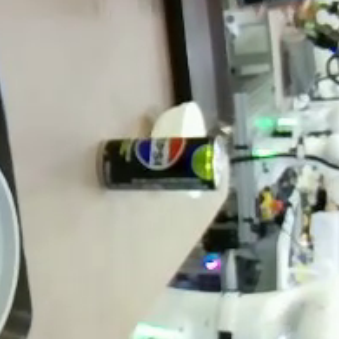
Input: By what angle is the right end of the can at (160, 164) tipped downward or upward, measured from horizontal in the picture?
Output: 1° upward
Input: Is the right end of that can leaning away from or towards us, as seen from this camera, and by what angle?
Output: 19° towards us
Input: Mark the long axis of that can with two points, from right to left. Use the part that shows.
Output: (222, 164) and (99, 165)
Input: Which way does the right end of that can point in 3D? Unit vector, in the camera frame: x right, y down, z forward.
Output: x=0.95, y=-0.01, z=-0.30
